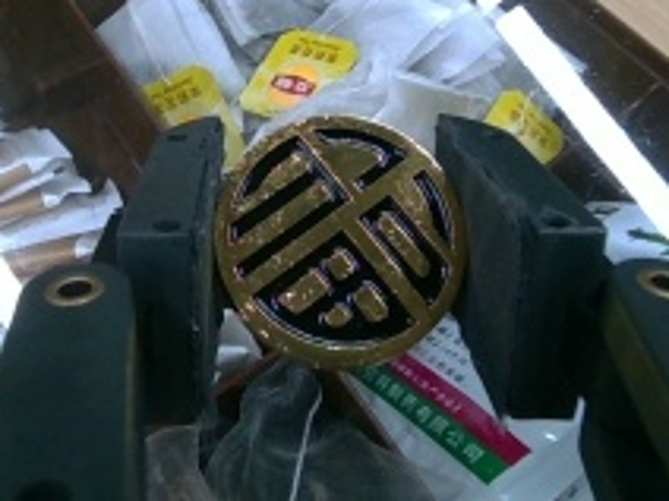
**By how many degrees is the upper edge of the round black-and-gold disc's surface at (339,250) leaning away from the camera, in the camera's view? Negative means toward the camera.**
13

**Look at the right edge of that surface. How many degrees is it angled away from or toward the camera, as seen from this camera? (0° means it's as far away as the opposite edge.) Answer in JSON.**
{"direction": "away", "degrees": 4}

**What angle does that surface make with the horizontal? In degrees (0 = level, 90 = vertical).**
13°

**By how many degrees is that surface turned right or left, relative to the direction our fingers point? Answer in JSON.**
{"direction": "left", "degrees": 3}

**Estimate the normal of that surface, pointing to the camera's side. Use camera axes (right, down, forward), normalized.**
[0.06, -0.23, -0.97]

